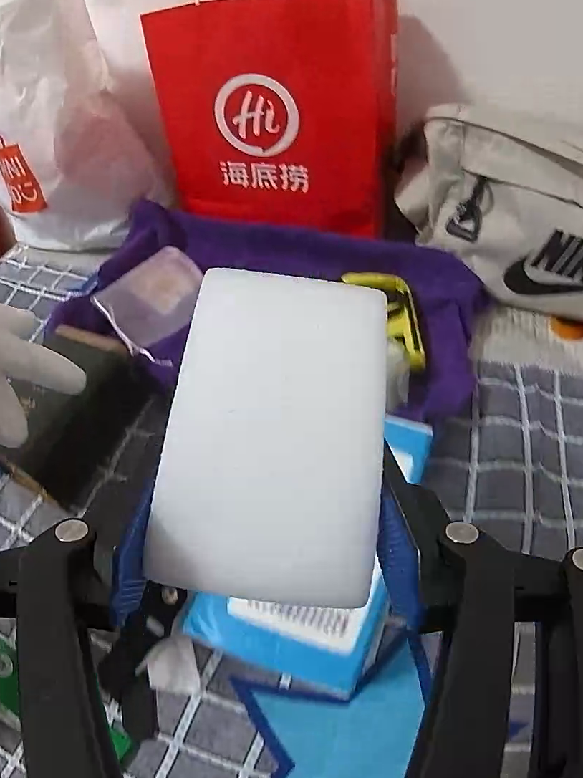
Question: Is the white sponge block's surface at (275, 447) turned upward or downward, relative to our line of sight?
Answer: up

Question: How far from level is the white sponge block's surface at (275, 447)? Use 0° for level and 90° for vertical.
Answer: 18 deg

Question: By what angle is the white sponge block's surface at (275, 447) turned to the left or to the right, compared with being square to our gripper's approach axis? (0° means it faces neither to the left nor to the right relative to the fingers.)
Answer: 0 deg

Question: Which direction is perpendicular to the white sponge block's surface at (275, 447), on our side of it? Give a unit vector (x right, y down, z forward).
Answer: [0.05, -0.36, -0.93]

